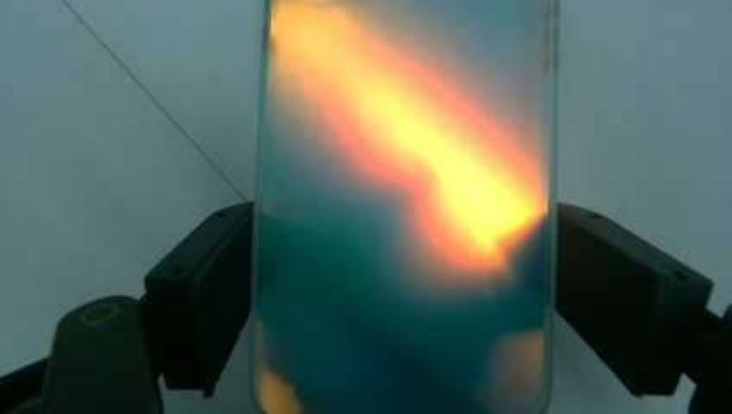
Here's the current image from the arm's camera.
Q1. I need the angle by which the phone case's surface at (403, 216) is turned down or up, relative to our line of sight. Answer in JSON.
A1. {"direction": "up", "degrees": 3}

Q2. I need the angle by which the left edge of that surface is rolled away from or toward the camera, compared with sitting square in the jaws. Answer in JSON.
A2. {"direction": "away", "degrees": 2}

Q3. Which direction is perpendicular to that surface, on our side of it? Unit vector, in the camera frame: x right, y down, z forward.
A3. (-0.02, -0.08, -1.00)

